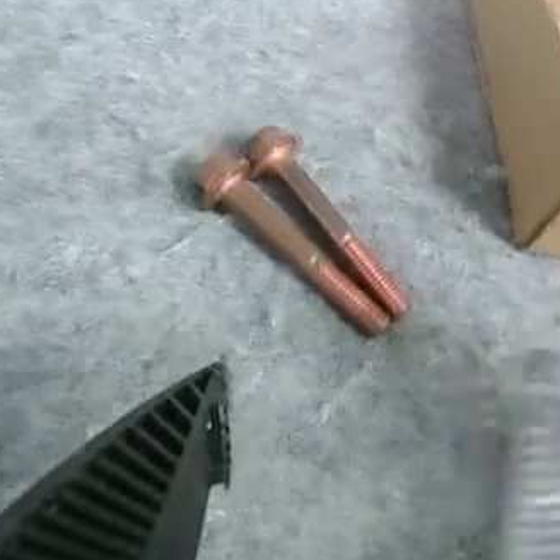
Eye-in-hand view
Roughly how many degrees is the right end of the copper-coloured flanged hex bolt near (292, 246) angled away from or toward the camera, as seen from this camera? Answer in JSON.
{"direction": "toward", "degrees": 9}

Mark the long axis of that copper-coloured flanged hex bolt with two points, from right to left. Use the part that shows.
(382, 330) and (202, 162)

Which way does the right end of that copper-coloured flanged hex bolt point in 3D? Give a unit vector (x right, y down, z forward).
x=0.72, y=0.68, z=-0.13

